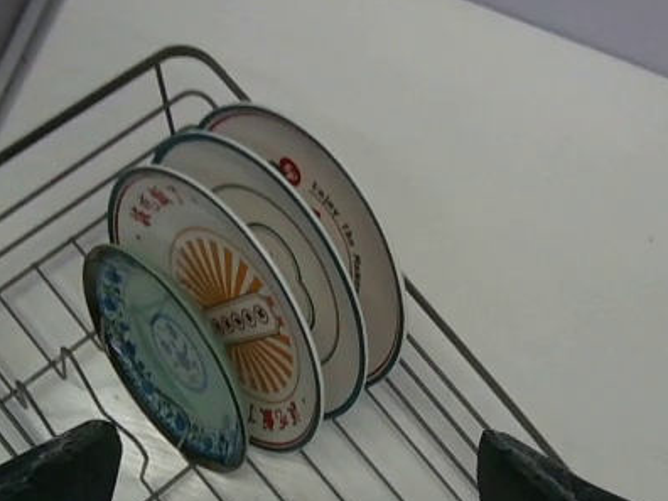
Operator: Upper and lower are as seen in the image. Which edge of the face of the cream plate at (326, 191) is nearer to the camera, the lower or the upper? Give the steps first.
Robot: Normal (right, down, forward): x=-0.57, y=0.26, z=-0.78
Result: Upper
